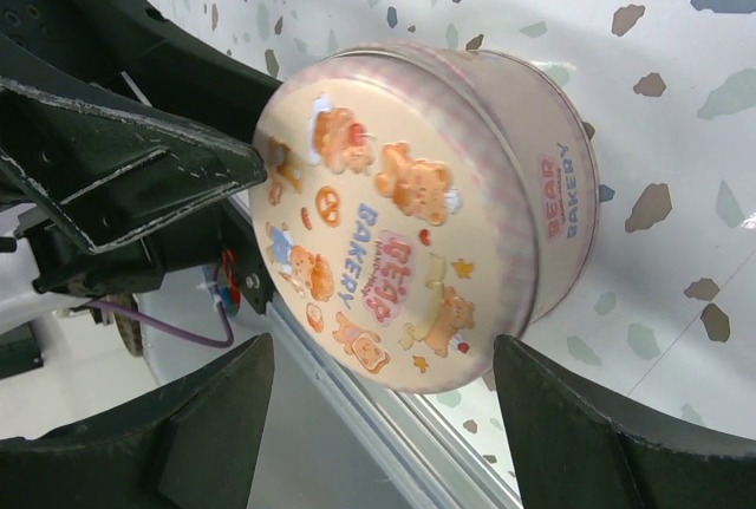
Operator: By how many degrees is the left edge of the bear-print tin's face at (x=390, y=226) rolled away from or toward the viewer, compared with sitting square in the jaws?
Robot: 38° away
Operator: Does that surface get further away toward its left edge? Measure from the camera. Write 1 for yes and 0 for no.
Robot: 1
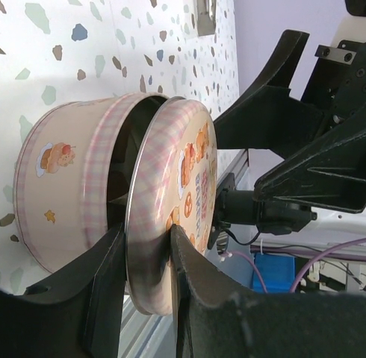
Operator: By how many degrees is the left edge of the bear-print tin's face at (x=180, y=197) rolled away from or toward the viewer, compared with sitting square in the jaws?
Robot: 64° toward
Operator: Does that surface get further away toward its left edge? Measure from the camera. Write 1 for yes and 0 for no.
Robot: 0
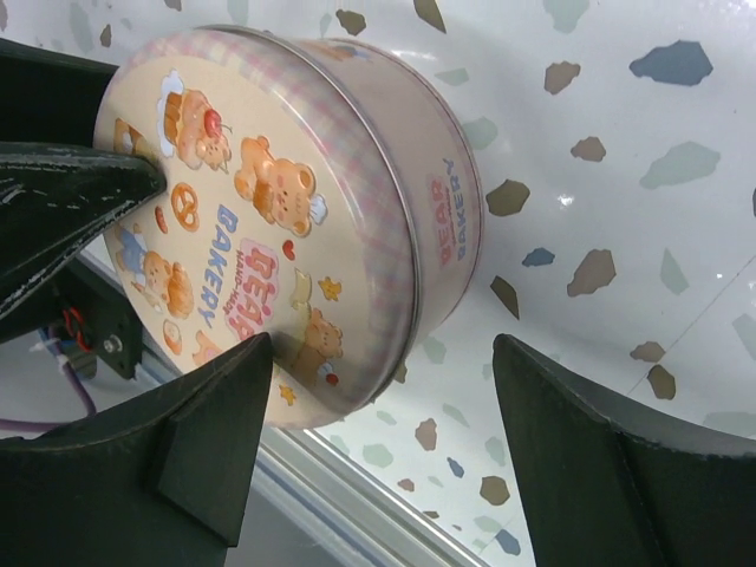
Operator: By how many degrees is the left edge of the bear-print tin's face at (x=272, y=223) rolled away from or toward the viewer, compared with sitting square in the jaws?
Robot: 30° away
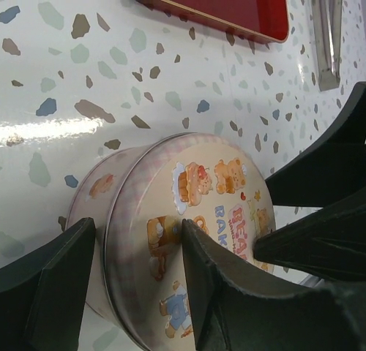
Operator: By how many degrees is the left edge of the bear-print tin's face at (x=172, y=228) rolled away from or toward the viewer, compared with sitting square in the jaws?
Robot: 36° toward
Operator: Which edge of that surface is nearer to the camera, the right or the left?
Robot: left
